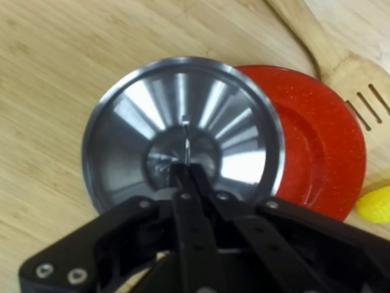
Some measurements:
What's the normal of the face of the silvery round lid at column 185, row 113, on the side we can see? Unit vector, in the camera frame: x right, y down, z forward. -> x=0.11, y=0.21, z=-0.97
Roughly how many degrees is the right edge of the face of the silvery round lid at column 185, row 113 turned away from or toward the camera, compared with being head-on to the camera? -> 5° away
